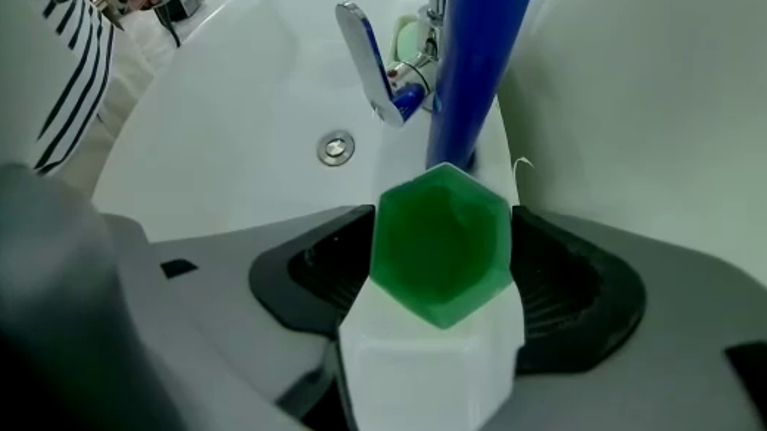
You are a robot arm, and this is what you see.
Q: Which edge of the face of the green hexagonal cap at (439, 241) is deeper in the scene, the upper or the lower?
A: the lower edge
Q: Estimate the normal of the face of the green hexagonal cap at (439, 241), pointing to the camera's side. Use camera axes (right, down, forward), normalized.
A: [-0.26, 0.12, -0.96]
